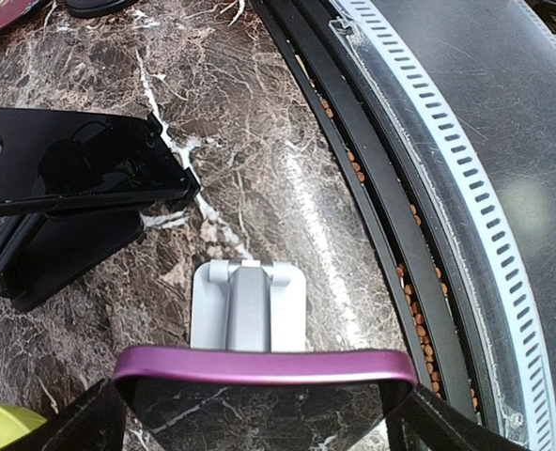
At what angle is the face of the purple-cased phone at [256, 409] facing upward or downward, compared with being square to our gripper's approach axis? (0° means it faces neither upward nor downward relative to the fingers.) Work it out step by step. Normal (right, down, forward): (0.06, 0.59, -0.80)
Fingers: (-0.08, -0.40, 0.91)
Result: downward by 13 deg
